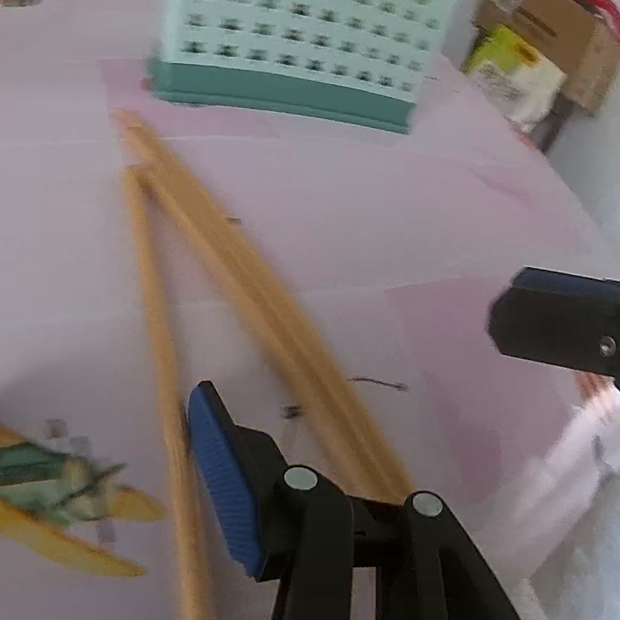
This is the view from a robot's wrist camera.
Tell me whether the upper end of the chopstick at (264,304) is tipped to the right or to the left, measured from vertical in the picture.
Left
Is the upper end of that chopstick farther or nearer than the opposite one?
Farther
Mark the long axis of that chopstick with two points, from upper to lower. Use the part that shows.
(115,113) and (390,508)
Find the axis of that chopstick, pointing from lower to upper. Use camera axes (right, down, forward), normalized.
(-0.58, -0.76, 0.29)
